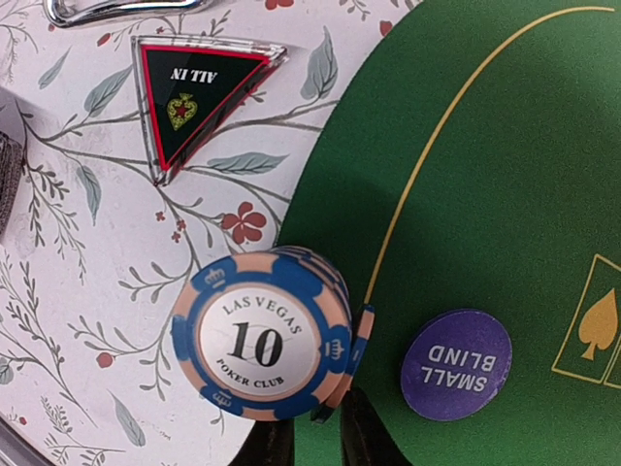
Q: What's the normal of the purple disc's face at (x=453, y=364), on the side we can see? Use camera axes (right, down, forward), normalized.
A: x=-0.05, y=0.04, z=-1.00
